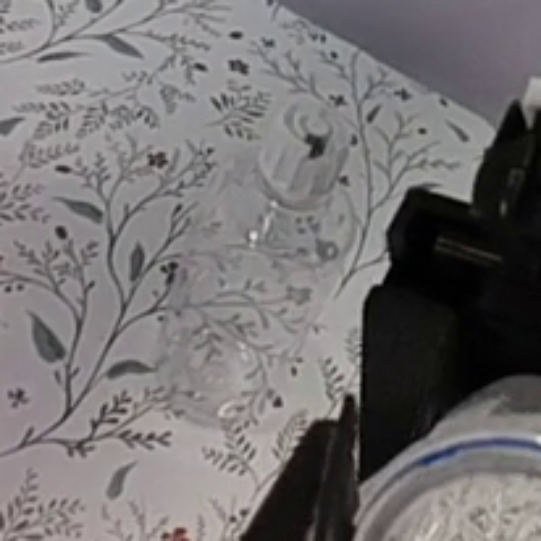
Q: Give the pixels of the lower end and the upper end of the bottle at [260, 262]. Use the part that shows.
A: [197, 420] and [326, 106]
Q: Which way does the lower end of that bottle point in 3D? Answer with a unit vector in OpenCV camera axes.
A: x=-0.28, y=0.68, z=-0.68
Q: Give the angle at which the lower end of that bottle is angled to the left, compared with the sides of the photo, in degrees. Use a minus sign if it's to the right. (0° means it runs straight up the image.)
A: 22
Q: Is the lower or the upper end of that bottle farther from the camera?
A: Upper
